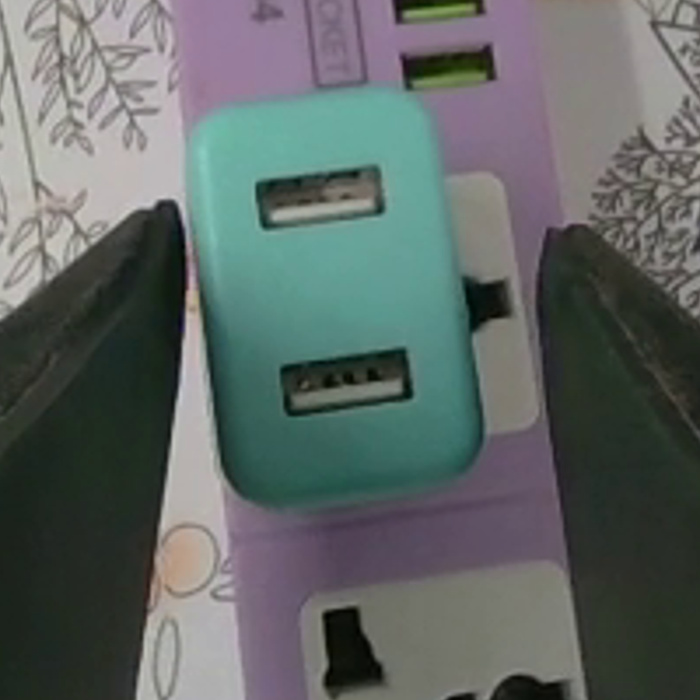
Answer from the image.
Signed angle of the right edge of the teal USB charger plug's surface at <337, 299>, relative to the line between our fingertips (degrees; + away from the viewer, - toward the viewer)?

6

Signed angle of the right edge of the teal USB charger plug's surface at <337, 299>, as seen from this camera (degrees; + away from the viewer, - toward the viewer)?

4

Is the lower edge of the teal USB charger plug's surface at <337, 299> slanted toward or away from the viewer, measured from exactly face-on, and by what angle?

Toward by 6 degrees.

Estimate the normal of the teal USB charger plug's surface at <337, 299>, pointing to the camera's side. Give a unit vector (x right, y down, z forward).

(0.09, -0.06, -0.99)

